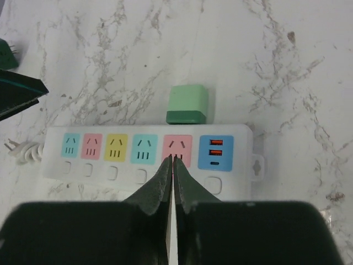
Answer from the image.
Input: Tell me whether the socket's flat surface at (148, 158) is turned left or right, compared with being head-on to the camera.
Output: left
